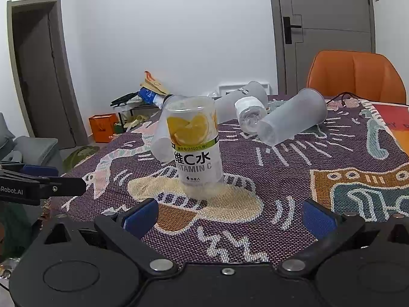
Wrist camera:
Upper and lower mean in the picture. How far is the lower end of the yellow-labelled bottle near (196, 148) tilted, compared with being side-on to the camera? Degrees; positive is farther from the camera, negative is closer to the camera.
27
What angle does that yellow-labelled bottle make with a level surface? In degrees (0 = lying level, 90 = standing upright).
88°
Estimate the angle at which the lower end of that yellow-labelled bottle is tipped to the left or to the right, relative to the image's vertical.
10° to the right
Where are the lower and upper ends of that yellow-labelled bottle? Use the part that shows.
(205, 199) and (188, 97)
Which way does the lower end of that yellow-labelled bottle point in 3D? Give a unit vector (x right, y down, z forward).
[0.14, 0.88, 0.46]
